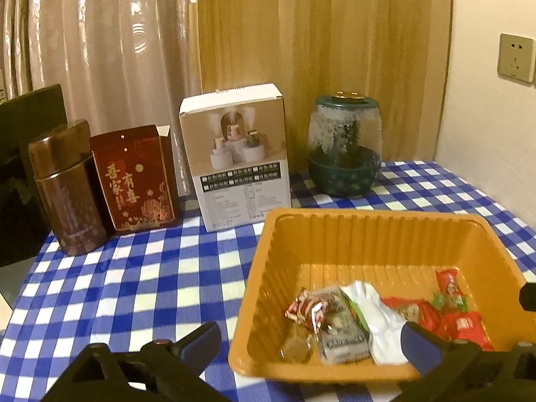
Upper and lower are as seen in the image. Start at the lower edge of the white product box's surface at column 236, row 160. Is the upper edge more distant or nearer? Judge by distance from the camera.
Nearer.
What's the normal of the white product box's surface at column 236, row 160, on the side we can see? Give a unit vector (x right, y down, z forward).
x=0.15, y=0.47, z=-0.87
